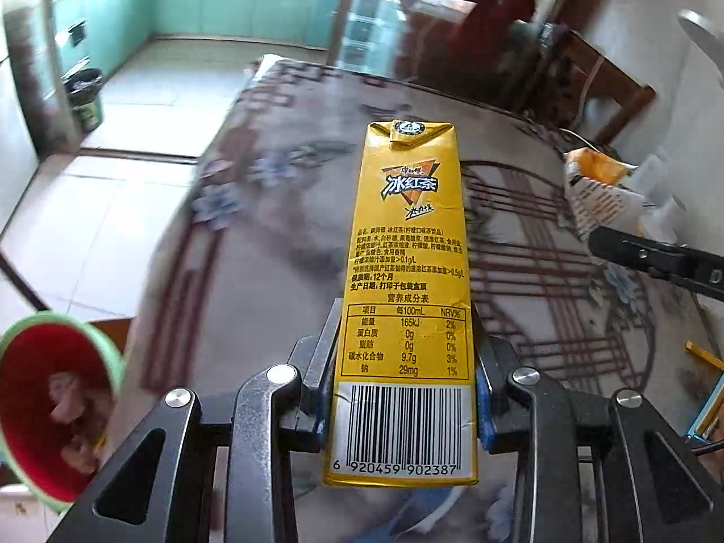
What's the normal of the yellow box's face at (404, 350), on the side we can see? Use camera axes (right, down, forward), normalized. x=-0.08, y=-0.46, z=-0.88
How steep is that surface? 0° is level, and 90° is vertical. 17°
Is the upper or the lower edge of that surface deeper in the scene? upper
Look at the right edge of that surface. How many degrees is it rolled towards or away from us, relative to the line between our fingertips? 0°
